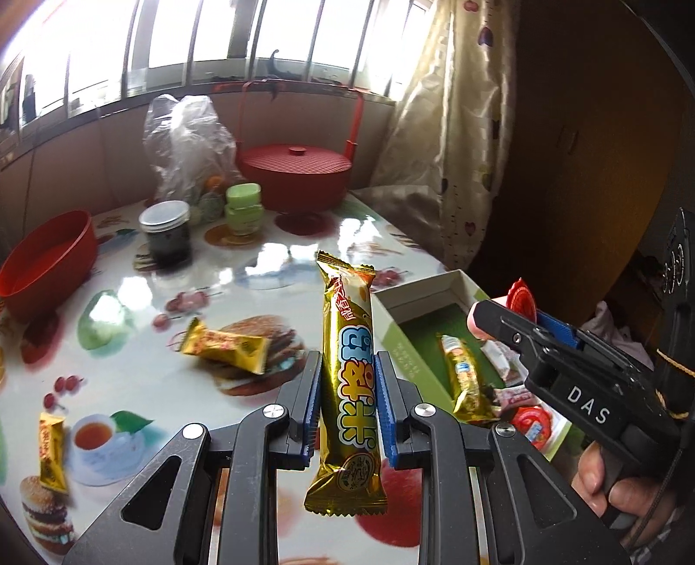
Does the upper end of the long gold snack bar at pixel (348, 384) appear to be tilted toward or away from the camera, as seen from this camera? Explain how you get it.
Ends: upper (346, 250); lower (350, 515)
Axis, lower to upper (right, down, forward): x=-0.01, y=-0.77, z=0.64
Result: away
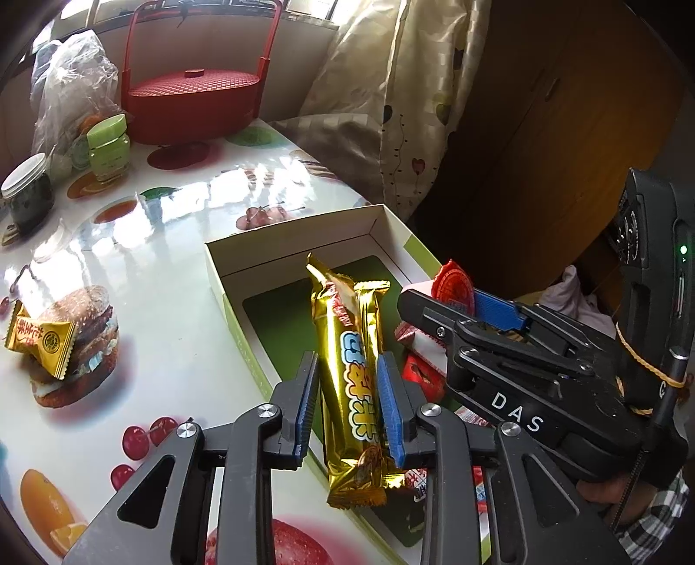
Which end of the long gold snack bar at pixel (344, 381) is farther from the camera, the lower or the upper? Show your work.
Ends: lower (361, 507); upper (328, 252)
Axis, upper to lower (right, down, forward): x=0.13, y=0.77, z=-0.62
Result: upper
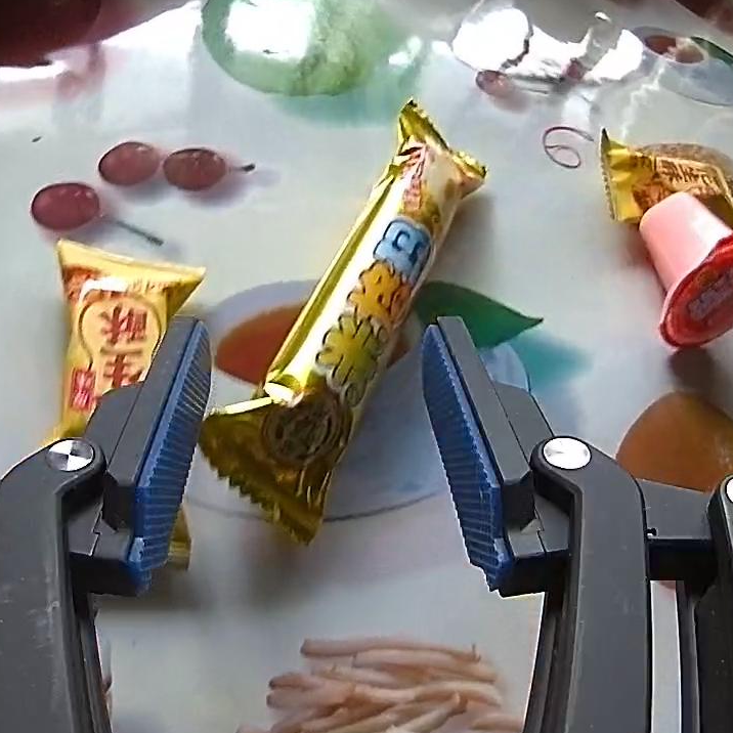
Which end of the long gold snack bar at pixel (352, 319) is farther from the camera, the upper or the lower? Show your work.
Ends: lower (244, 512); upper (453, 121)
Axis, upper to lower (right, down, forward): x=-0.38, y=0.78, z=-0.50
Result: upper
